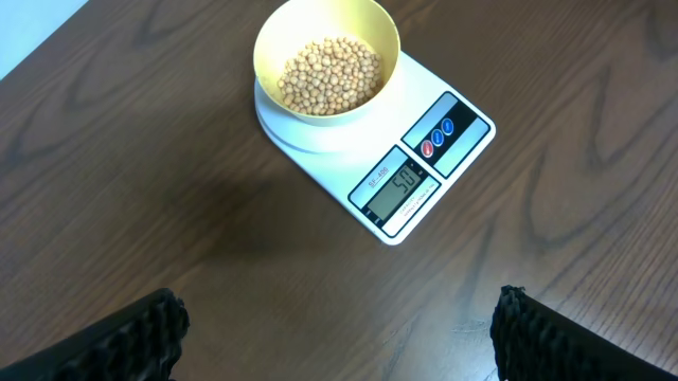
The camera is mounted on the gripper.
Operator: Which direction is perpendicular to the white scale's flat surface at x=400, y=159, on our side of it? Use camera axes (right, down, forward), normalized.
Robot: (-0.03, -0.19, -0.98)
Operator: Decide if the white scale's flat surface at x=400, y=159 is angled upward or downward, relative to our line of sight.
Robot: Up.
